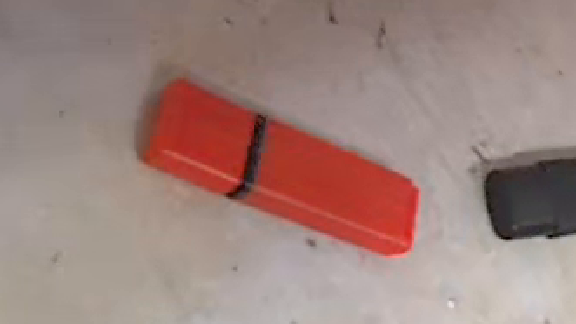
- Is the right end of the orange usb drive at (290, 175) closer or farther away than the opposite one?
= farther away
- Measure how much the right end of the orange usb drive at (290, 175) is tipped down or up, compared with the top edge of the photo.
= down by 22 degrees
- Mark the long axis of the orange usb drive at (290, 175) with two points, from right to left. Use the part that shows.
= (418, 226) and (149, 119)
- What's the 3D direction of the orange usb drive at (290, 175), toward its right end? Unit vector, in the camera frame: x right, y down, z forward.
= x=0.87, y=0.36, z=0.35
